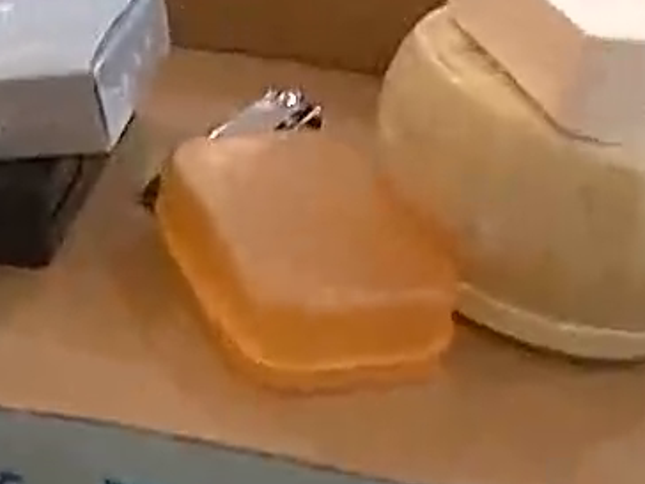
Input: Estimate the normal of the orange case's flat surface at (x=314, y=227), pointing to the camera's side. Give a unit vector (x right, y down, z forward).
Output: x=0.16, y=-0.79, z=-0.60
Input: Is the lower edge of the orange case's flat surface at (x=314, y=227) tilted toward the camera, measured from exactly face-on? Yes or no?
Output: Yes.
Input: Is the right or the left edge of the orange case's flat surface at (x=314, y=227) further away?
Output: Right.
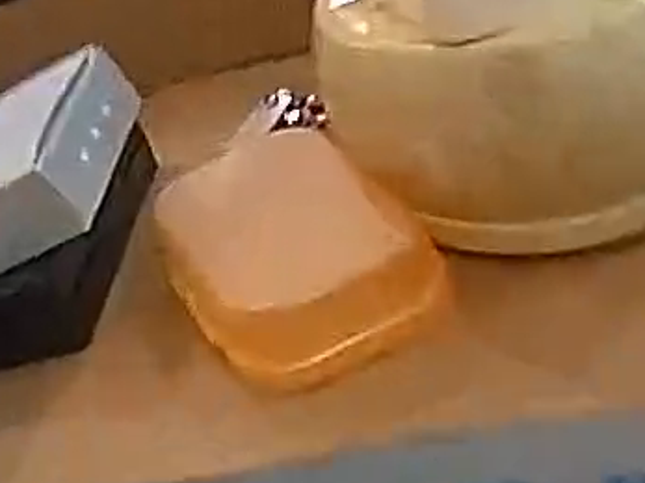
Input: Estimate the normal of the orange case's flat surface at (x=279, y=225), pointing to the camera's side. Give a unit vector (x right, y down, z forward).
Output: x=-0.30, y=-0.74, z=-0.60
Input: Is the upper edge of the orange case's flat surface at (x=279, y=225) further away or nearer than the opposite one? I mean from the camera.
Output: Further away.
